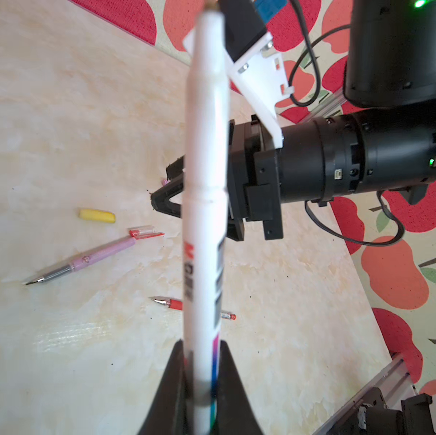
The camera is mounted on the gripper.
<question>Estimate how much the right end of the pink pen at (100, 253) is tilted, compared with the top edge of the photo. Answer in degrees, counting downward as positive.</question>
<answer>-25</answer>
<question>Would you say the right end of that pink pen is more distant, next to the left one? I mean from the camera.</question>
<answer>yes</answer>
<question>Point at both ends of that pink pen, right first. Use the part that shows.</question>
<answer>(160, 225) and (27, 288)</answer>
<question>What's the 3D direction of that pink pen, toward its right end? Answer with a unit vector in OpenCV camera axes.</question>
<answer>(0.57, -0.31, 0.76)</answer>
